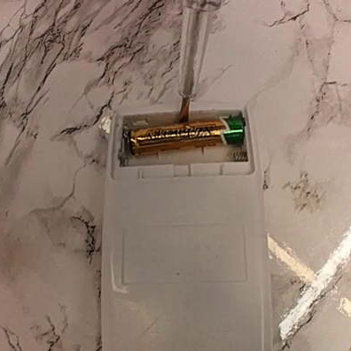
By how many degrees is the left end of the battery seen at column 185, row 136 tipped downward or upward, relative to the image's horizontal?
8° down.
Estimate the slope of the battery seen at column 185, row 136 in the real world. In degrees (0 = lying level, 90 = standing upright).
6°.
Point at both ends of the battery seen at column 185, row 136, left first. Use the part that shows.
column 125, row 145 and column 245, row 129
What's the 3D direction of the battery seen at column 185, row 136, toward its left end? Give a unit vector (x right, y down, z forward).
x=-0.99, y=0.14, z=0.02
